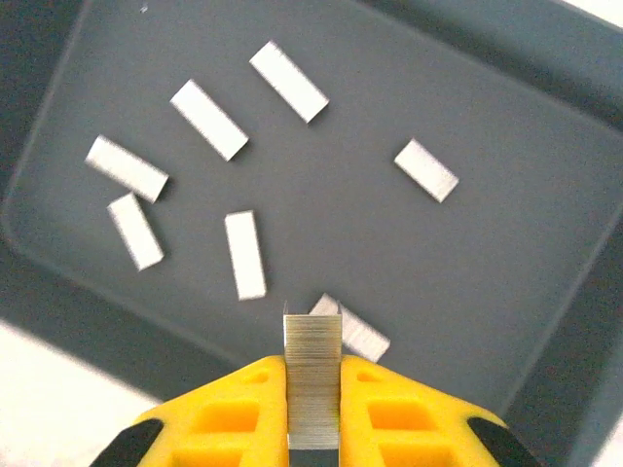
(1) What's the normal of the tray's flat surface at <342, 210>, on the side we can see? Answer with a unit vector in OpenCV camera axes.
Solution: (-0.04, 0.08, -1.00)
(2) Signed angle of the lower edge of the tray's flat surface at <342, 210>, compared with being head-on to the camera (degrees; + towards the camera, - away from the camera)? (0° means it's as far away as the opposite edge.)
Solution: -1
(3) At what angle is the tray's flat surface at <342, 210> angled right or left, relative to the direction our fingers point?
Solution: 2° left
